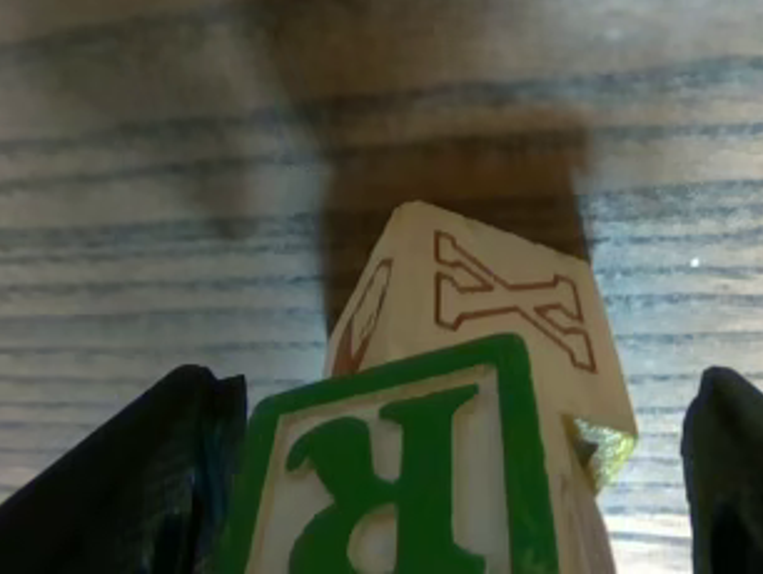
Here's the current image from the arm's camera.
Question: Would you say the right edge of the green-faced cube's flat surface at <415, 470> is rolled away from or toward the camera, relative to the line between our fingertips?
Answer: toward the camera

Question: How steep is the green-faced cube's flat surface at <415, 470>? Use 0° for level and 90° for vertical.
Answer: 89°

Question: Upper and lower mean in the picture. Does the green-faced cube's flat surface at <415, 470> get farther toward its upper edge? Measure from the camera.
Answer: yep

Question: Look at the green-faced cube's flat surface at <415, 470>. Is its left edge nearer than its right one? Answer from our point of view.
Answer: nope

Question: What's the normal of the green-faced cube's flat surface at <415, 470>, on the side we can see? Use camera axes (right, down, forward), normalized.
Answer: [-0.36, -0.72, -0.59]

